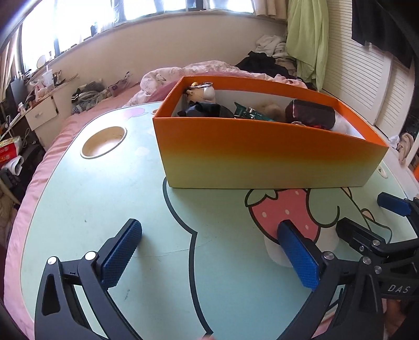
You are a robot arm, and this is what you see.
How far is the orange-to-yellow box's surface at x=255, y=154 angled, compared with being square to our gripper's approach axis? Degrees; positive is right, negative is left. -2
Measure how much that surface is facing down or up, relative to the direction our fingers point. down by 33 degrees
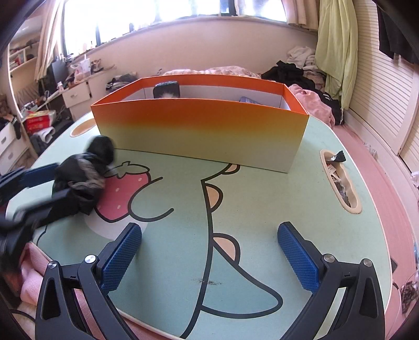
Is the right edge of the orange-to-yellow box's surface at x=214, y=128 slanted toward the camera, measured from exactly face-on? yep
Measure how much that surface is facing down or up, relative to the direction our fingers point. down by 35 degrees
